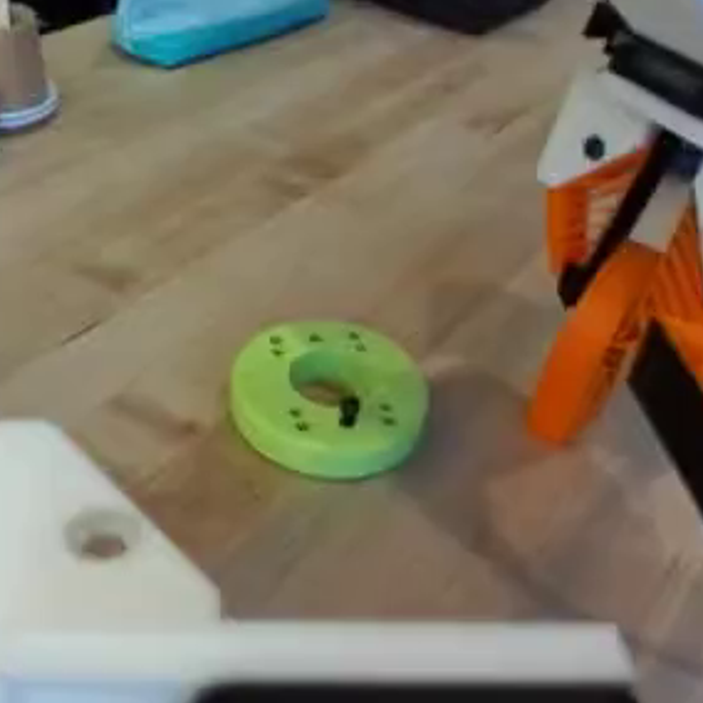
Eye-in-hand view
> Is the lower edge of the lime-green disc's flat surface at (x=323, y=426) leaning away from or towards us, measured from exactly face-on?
towards
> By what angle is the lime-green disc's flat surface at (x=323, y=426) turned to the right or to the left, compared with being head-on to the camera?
11° right
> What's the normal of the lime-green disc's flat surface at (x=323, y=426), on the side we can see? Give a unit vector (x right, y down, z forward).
(0.15, -0.75, -0.64)
